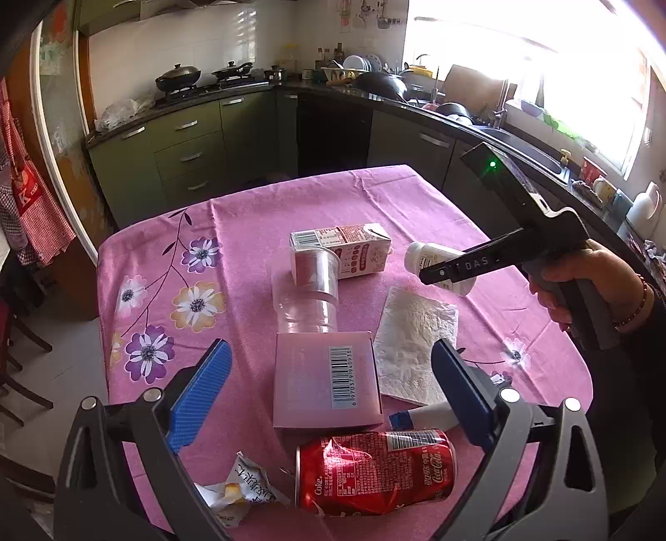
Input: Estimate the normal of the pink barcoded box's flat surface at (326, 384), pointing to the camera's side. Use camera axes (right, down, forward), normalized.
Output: (0.05, -0.67, -0.74)
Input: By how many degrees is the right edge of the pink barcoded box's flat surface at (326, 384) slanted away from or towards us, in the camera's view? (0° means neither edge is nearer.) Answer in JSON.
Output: {"direction": "away", "degrees": 2}
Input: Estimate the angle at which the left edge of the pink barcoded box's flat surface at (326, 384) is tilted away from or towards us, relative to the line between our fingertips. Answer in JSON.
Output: {"direction": "towards", "degrees": 2}
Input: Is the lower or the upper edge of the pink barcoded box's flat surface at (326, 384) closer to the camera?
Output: lower
